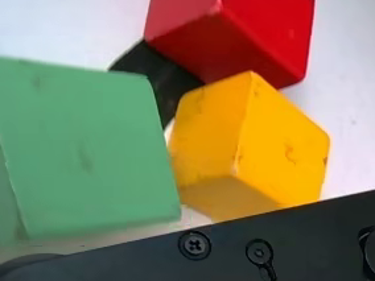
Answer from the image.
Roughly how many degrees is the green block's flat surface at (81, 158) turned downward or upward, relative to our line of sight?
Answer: 12° upward
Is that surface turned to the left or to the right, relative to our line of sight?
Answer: to the right
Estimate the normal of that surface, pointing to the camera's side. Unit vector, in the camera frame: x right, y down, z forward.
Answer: x=0.62, y=-0.20, z=-0.76
